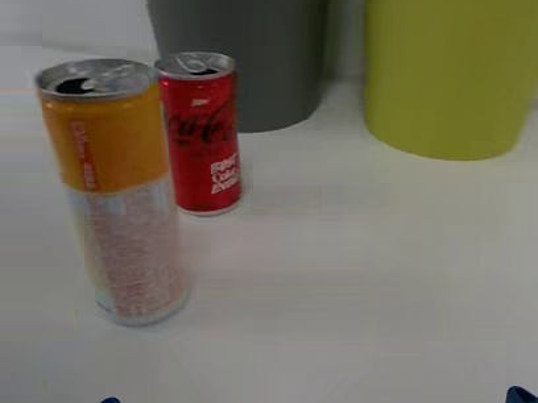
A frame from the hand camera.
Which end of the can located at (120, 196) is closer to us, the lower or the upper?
upper

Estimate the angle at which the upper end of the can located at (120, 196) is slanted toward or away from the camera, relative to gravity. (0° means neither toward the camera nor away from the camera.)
0 deg

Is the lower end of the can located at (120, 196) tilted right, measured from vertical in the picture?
yes

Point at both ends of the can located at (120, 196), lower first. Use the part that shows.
(147, 323) and (92, 59)

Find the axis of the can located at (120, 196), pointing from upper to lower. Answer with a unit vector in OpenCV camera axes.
[0.00, 0.86, 0.52]

